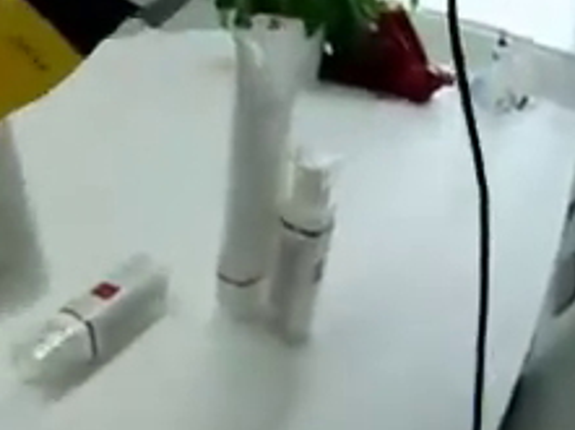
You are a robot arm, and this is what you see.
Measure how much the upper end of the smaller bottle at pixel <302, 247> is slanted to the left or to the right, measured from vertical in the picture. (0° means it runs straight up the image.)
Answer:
right by 9 deg
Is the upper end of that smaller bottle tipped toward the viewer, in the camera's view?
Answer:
yes
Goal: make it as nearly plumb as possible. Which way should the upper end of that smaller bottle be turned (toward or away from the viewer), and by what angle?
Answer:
turn it toward the viewer by 2 deg
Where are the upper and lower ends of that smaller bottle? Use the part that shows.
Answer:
<316, 153> and <285, 341>
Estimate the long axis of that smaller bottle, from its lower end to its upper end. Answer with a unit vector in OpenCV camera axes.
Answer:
(0.13, -0.92, -0.38)
